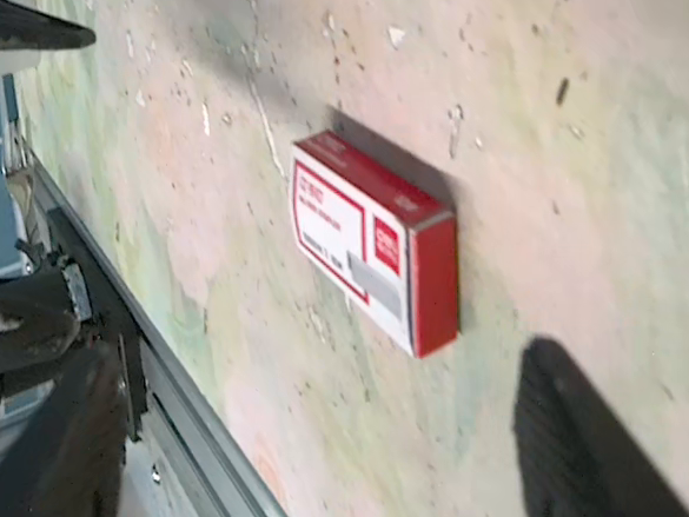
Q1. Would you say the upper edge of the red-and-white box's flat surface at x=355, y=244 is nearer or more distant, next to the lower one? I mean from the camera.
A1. Nearer

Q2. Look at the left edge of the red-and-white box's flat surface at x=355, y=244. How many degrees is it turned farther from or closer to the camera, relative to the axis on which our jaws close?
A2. 59° farther from the camera

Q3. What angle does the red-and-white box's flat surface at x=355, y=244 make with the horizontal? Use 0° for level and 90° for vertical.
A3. 2°

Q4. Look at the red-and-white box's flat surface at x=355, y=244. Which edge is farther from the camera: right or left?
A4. The left edge

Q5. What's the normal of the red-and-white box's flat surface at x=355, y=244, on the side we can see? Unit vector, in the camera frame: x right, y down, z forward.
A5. [-0.83, 0.30, -0.47]

